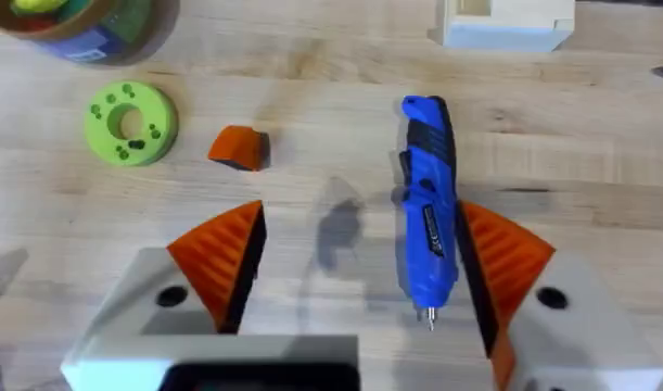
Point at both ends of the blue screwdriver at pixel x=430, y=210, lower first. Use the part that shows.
x=431, y=329 and x=428, y=94
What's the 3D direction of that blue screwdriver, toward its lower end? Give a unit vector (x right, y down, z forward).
[-0.01, 1.00, -0.09]
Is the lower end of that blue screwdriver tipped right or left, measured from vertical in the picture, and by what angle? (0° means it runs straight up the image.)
1 deg right
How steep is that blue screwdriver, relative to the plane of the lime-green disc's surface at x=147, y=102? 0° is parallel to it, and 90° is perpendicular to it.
3 deg
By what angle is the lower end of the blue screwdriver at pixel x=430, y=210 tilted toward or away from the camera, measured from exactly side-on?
3 deg toward
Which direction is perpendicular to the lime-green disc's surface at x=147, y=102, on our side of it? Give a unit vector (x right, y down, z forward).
[-0.07, -0.05, -1.00]
